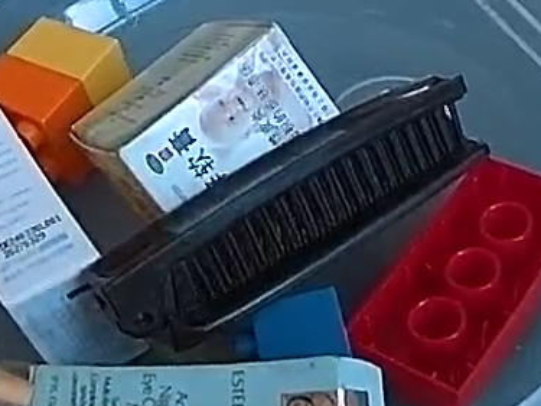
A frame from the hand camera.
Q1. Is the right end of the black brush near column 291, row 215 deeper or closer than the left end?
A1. deeper

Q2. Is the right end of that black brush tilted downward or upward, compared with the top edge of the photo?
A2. upward

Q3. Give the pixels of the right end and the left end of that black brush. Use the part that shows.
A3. column 473, row 95 and column 100, row 319

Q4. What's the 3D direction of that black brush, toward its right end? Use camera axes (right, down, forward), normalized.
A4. (0.79, -0.49, 0.36)

